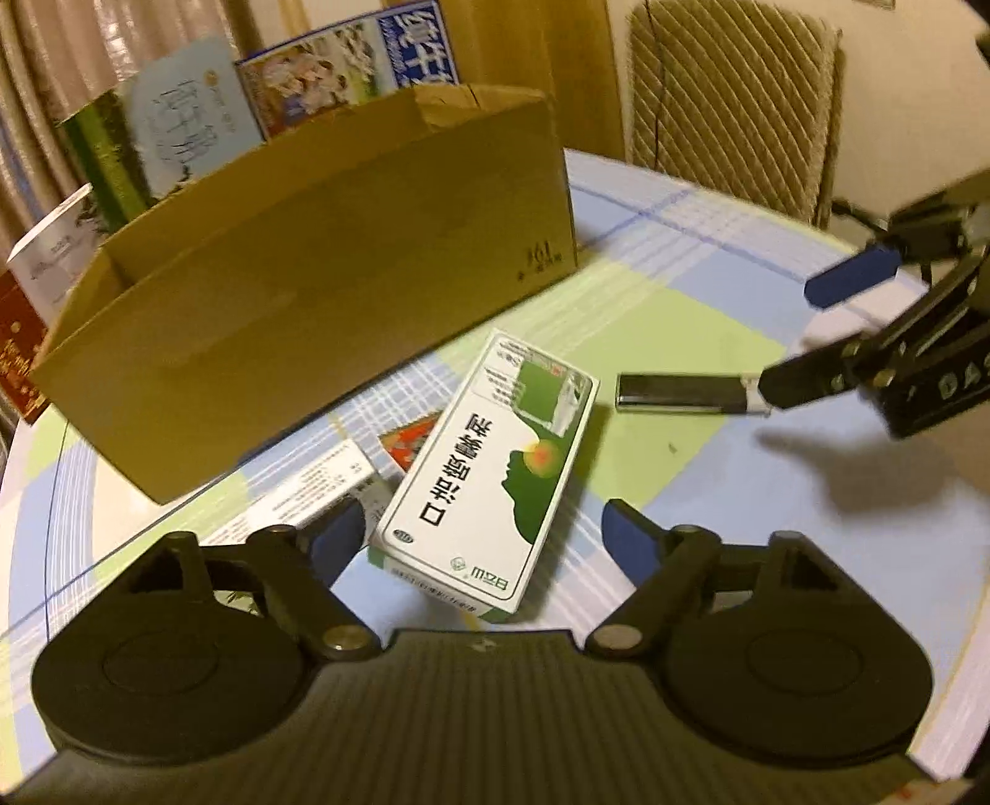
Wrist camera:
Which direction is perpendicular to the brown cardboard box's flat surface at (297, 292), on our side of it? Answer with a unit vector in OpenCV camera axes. x=0.52, y=0.59, z=-0.62
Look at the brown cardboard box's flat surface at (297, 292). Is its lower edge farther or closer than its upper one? farther
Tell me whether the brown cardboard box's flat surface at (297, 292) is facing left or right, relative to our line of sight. right
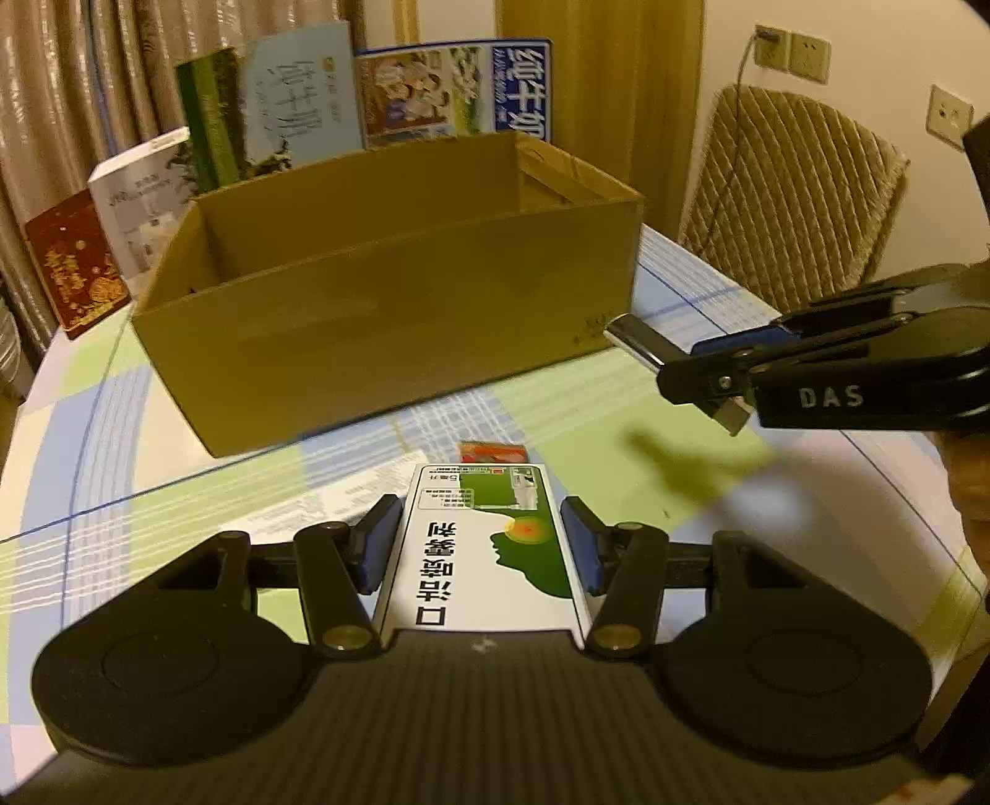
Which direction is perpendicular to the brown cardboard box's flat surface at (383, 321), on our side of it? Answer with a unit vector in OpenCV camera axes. x=0.37, y=0.68, z=-0.64
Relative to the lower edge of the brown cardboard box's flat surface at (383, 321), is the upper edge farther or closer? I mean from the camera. closer
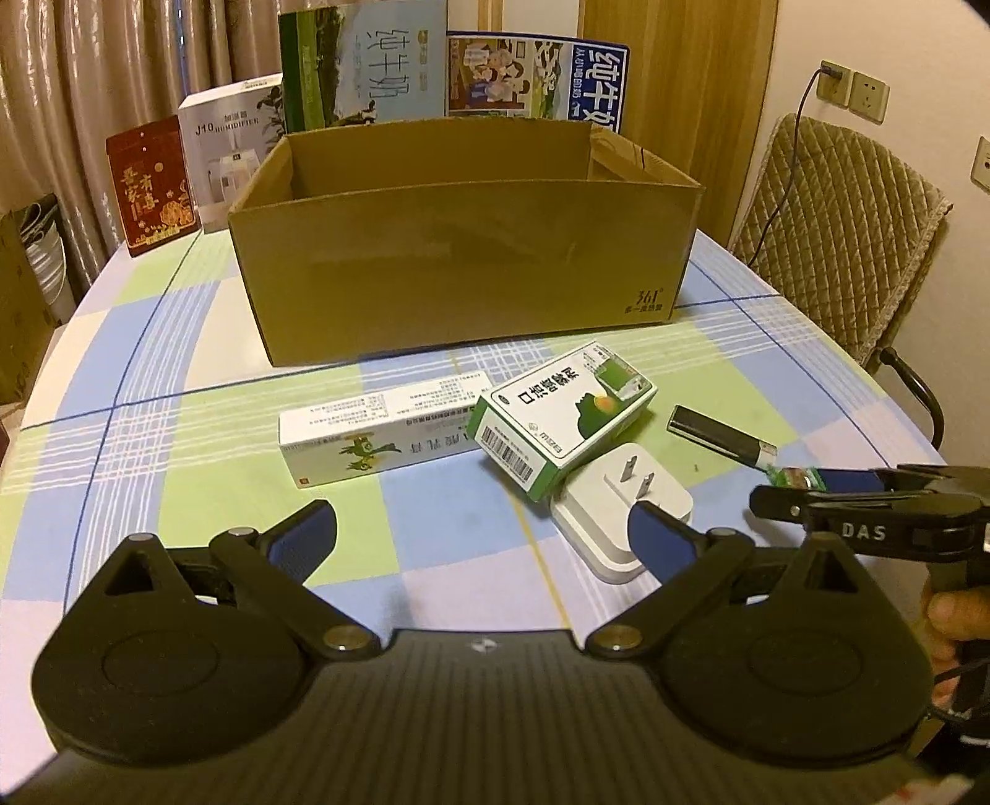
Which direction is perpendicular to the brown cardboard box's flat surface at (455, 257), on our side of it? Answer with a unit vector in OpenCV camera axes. x=0.23, y=0.72, z=-0.66
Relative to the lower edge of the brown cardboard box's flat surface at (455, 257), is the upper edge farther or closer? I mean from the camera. closer
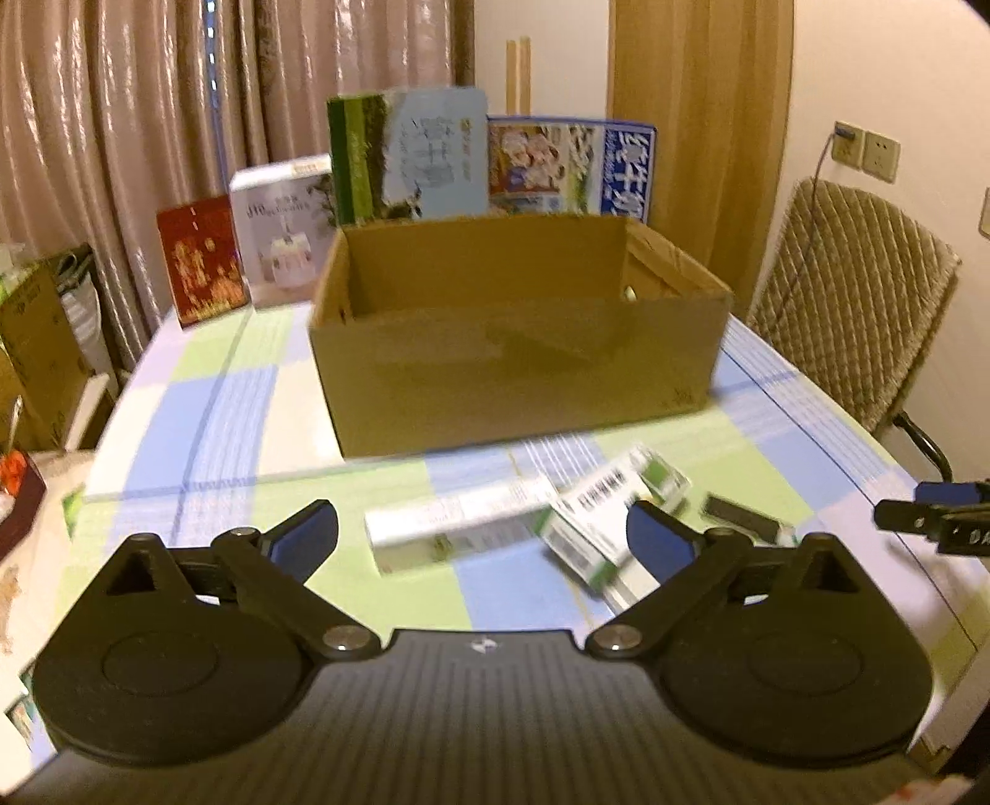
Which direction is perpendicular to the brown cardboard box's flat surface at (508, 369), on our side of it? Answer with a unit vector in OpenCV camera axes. x=0.20, y=0.64, z=-0.75
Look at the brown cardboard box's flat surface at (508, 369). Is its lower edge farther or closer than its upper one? farther
